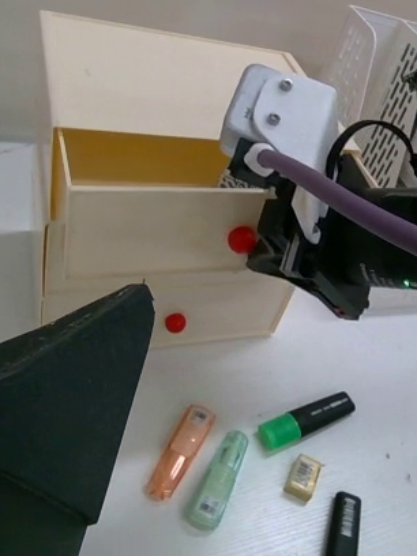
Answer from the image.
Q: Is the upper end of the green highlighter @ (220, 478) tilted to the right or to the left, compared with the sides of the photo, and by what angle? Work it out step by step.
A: Ends: upper (241, 432); lower (197, 528)
Result: to the right by 25 degrees
